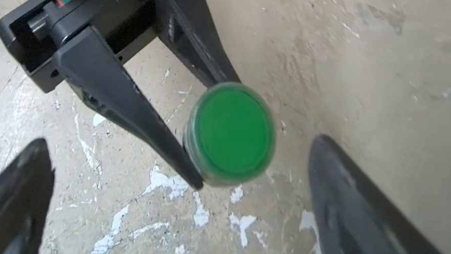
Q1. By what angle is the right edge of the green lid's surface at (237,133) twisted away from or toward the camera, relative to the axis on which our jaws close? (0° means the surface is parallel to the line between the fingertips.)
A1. 3° away from the camera

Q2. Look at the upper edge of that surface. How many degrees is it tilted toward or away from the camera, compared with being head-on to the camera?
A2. 3° away from the camera

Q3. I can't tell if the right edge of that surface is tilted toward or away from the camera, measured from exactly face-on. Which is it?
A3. away from the camera

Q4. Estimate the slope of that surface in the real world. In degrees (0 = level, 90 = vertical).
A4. 6°

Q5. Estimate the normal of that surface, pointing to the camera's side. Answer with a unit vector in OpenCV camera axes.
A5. x=0.17, y=-0.06, z=-0.98

